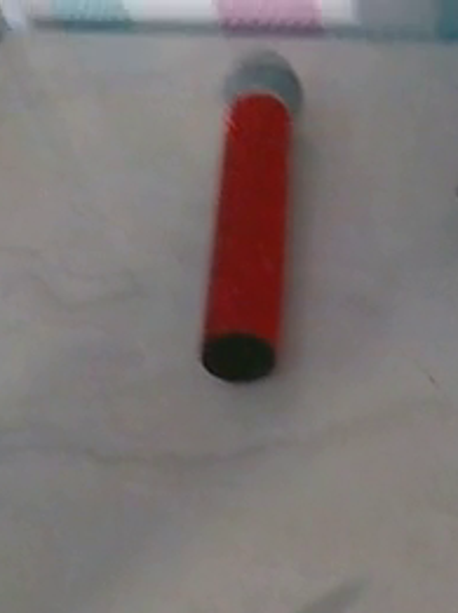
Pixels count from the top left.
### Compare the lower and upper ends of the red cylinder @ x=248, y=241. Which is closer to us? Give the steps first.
Ends: upper x=261, y=88; lower x=237, y=382
Axis, lower to upper (right, down, forward): (0.07, -0.72, 0.69)
Result: lower

